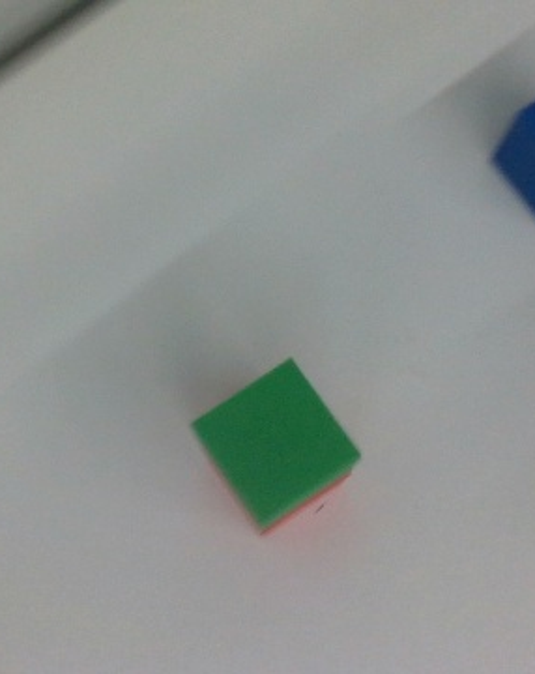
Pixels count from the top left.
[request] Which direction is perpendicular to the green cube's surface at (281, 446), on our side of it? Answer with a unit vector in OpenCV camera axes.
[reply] (-0.04, -0.18, -0.98)
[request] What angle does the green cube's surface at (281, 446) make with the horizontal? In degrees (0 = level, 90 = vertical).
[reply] 6°
